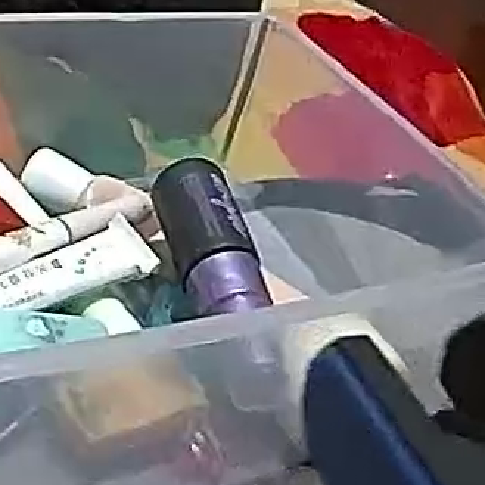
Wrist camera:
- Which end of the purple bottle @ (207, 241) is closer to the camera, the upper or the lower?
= Lower
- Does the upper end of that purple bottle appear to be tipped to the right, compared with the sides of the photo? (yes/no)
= No
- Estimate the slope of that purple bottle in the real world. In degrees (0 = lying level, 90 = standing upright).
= 11 deg
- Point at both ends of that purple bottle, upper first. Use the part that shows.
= (178, 162) and (236, 320)
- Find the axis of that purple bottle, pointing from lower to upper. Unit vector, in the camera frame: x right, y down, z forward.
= [-0.31, -0.76, 0.57]
